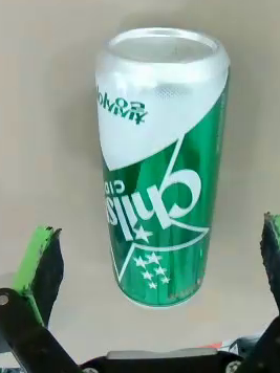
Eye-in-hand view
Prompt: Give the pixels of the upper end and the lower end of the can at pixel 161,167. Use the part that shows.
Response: 162,27 and 160,306

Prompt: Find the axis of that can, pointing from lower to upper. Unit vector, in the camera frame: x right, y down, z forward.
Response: (-0.02, -0.82, -0.58)

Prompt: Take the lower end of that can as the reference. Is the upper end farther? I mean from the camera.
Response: No.

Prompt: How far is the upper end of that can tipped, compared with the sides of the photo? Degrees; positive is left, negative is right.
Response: 0

